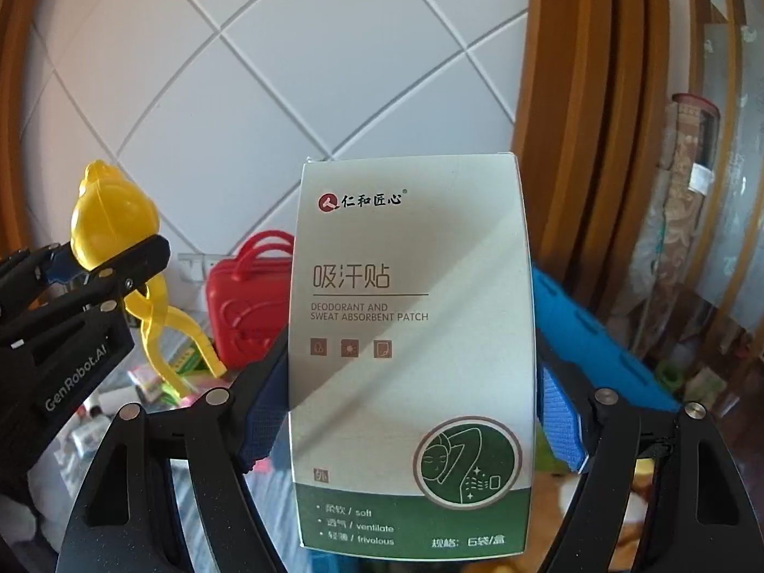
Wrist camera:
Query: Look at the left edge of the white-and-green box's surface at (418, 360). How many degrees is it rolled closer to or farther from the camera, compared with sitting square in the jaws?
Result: farther by 6°
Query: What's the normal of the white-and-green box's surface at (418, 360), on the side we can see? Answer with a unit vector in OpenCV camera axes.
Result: [-0.19, -0.21, -0.96]
